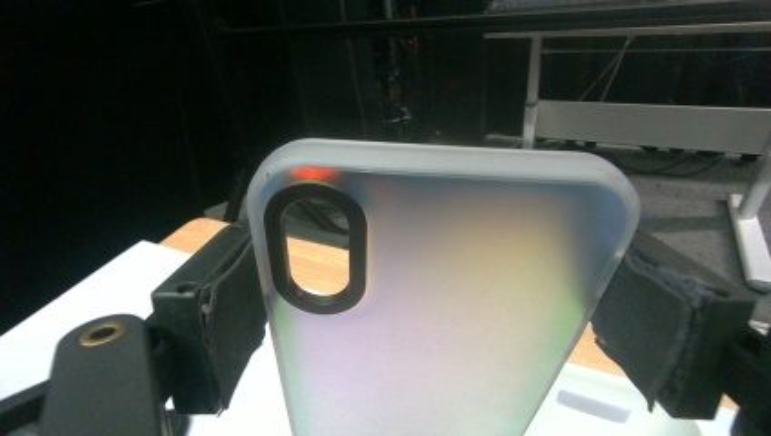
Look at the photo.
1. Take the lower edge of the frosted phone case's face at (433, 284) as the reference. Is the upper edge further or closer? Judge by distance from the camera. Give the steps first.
Normal (right, down, forward): [-0.02, 0.54, -0.84]
Result: Closer.
